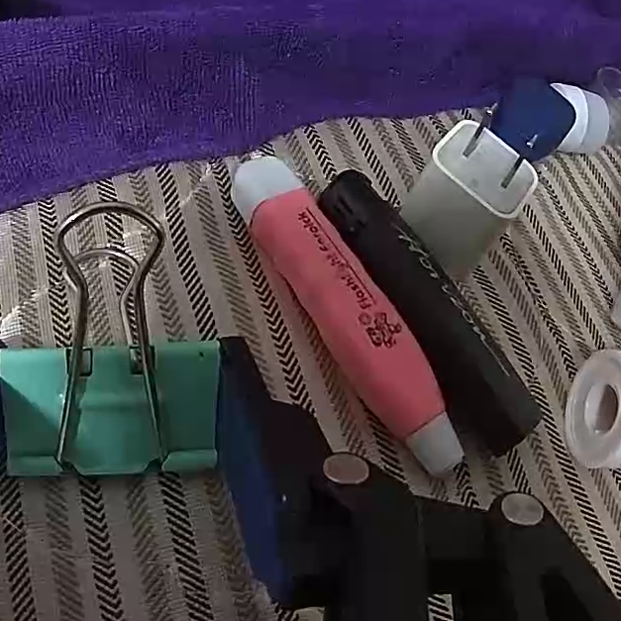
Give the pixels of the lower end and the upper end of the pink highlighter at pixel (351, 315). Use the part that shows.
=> (449, 470) and (243, 162)
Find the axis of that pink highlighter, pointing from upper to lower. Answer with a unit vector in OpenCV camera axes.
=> (0.54, 0.80, -0.26)
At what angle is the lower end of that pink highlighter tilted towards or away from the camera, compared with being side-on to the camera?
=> 14 degrees towards the camera
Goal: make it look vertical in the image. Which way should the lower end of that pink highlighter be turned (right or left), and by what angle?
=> Turn it 34 degrees left
